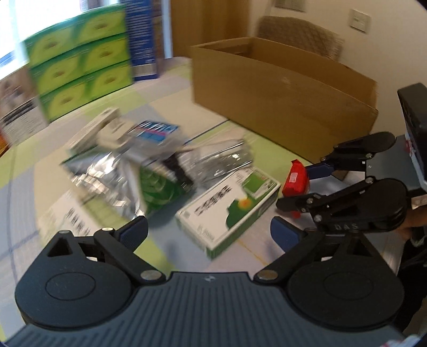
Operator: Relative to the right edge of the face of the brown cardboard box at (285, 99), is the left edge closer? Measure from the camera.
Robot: no
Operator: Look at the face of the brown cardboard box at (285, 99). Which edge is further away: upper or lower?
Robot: the lower edge
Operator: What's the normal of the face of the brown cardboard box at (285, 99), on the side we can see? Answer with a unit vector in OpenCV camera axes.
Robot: [-0.66, 0.56, -0.49]
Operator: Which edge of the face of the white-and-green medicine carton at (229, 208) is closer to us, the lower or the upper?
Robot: the lower edge
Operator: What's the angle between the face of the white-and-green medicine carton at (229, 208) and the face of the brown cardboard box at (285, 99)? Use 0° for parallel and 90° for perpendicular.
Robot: 87 degrees
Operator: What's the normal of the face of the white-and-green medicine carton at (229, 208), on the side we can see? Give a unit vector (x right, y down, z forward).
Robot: [0.02, -0.69, -0.72]
